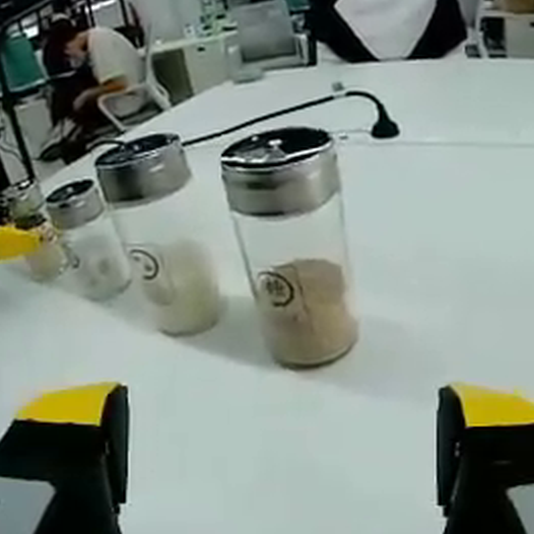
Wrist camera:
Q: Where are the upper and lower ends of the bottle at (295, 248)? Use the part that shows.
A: (273, 130) and (315, 366)
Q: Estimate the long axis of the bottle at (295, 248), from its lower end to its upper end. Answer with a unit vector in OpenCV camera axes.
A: x=-0.18, y=-0.82, z=-0.55
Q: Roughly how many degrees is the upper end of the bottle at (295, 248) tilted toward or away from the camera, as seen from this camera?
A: 35 degrees toward
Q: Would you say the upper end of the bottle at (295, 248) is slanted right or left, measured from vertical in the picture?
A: left
